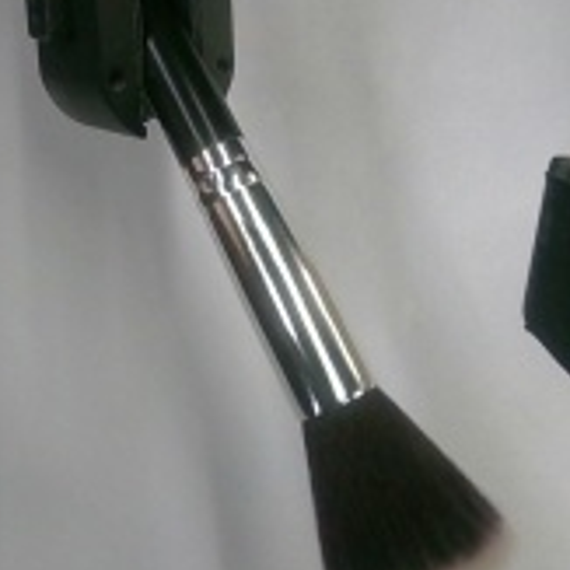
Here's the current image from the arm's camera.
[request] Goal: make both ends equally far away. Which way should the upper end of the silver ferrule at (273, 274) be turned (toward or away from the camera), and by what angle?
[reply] turn it 9 degrees toward the camera
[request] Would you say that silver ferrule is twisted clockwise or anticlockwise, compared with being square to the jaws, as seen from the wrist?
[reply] anticlockwise
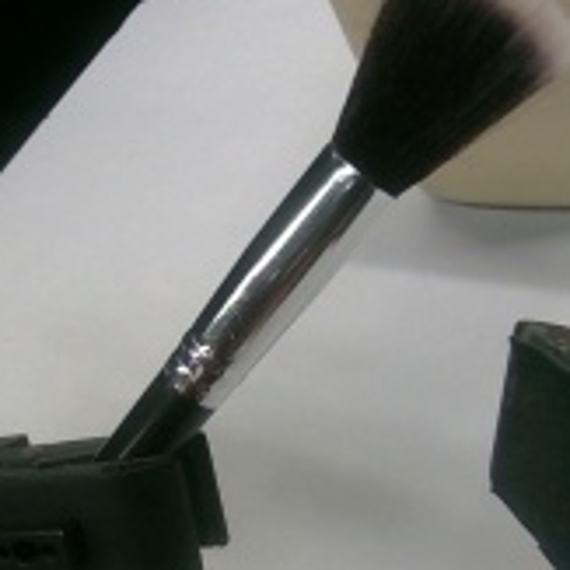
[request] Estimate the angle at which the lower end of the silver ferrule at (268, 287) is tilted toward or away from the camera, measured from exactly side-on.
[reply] 15 degrees away from the camera
